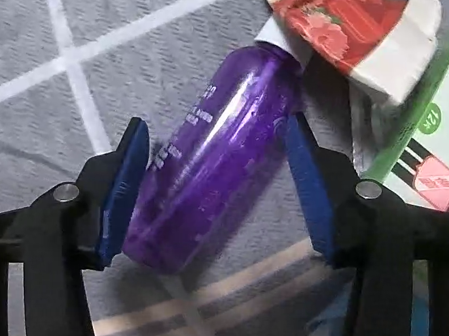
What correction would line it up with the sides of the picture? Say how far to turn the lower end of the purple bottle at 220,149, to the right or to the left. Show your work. Ends: lower 141,264; upper 294,29
Result: turn it right by 33 degrees
